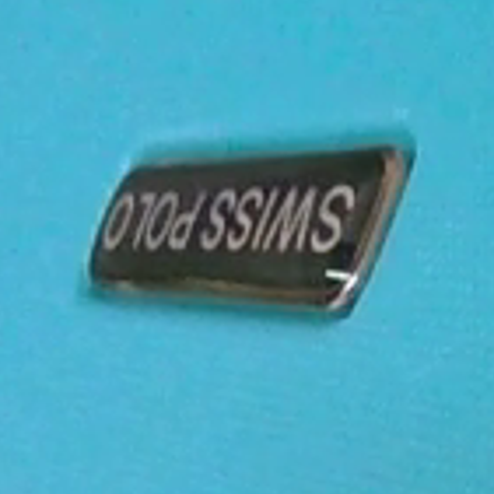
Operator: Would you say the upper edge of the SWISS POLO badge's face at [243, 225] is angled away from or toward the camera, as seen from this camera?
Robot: away from the camera
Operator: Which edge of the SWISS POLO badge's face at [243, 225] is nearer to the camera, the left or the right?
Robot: the right edge
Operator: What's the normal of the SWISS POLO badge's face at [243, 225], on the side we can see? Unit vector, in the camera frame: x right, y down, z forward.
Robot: [-0.79, -0.42, -0.44]
